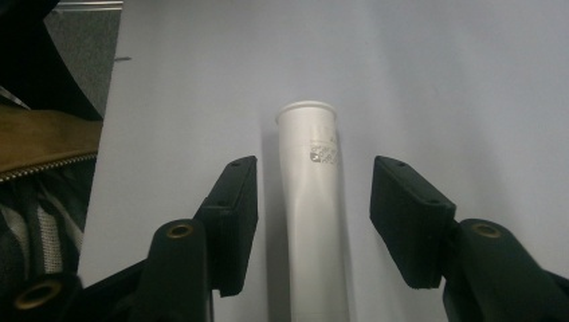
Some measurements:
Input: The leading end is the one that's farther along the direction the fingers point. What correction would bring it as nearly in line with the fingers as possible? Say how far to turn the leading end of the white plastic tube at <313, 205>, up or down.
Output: Turn it 56° down.
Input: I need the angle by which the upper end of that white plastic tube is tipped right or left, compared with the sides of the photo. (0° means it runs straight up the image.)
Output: 3° left.
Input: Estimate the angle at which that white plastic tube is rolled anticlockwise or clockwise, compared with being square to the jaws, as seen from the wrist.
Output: 2° anticlockwise.
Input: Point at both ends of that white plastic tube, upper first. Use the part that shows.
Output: <307, 101> and <320, 321>
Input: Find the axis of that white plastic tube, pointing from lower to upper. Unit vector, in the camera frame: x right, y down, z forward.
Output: [-0.03, -0.96, 0.27]
